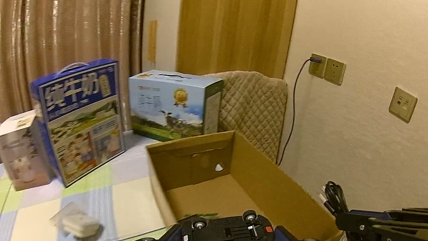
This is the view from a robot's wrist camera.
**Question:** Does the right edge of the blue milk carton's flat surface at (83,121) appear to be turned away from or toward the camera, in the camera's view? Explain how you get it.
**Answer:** Normal (right, down, forward): x=0.83, y=0.28, z=-0.48
Result: away from the camera

